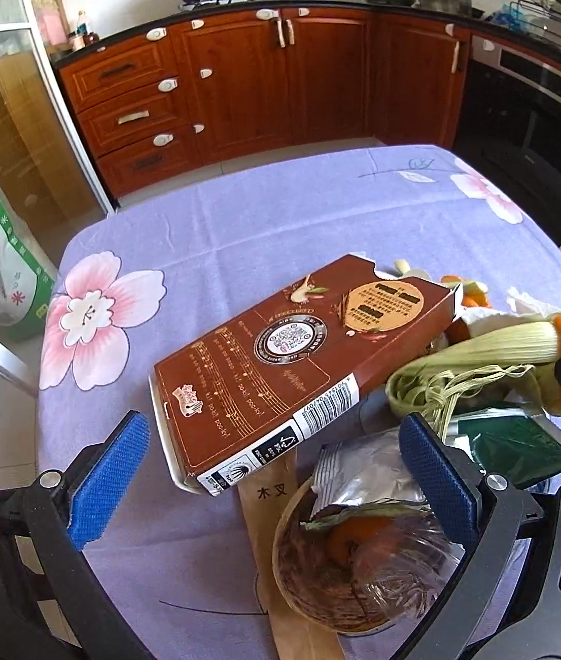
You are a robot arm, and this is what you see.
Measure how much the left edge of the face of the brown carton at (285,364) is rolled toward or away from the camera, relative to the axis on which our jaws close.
away by 21 deg
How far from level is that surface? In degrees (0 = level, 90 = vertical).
22 deg
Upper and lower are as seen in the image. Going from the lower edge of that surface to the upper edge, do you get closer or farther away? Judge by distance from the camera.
farther away
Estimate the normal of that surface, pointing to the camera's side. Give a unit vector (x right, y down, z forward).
[-0.32, -0.72, -0.62]
